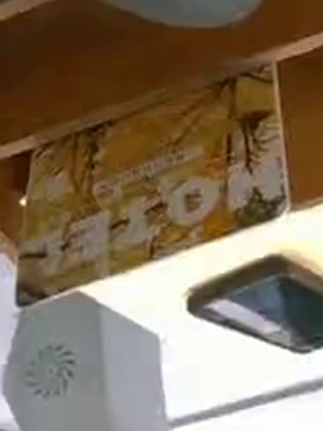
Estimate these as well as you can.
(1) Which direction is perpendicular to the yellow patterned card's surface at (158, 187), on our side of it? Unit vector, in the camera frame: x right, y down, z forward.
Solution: [-0.51, -0.54, -0.67]
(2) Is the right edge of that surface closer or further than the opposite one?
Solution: closer
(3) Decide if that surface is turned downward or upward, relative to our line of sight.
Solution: up
